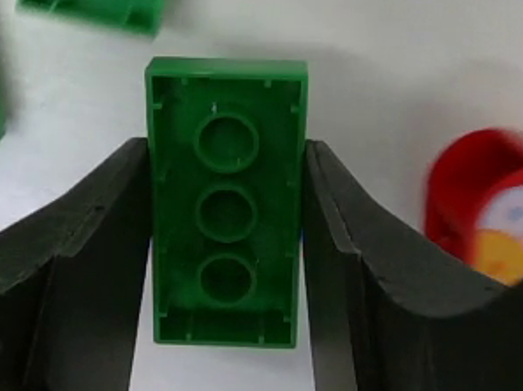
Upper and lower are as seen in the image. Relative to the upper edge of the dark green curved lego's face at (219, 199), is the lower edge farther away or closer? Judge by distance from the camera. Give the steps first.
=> Normal (right, down, forward): x=0.02, y=0.43, z=-0.90
Result: farther away
